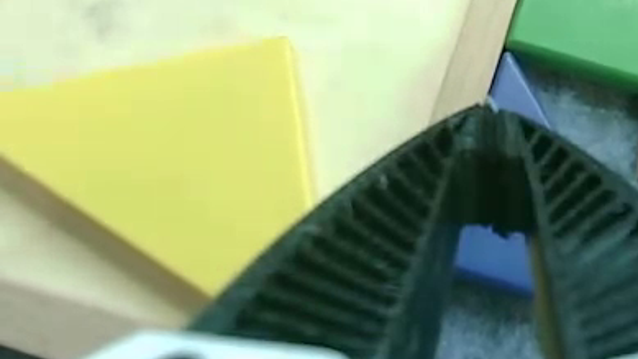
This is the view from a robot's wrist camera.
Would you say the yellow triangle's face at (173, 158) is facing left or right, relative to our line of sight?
Left.
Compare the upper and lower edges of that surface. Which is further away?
Upper.
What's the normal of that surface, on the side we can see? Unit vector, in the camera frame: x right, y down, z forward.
x=-0.14, y=-0.23, z=-0.96
